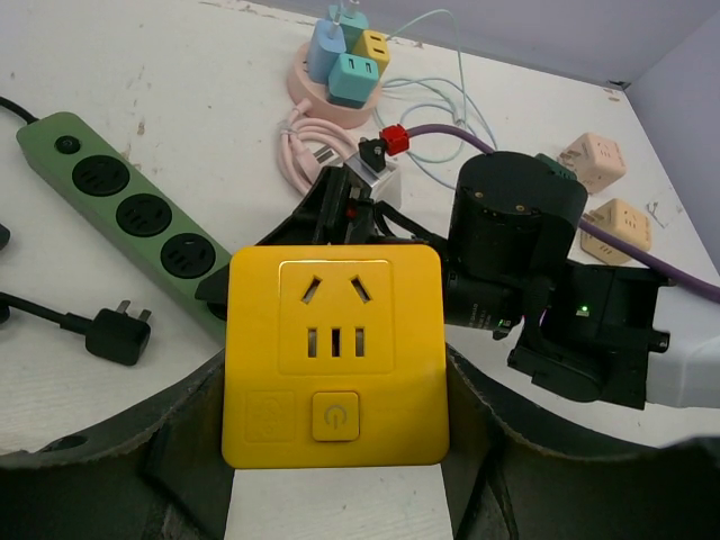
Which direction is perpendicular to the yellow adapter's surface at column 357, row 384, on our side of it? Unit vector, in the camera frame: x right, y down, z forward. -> (0.04, -0.21, -0.98)
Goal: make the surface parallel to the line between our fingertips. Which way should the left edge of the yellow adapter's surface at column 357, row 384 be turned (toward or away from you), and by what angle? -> Turn it 2 deg away from me
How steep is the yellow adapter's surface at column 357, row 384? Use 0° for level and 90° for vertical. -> 24 deg
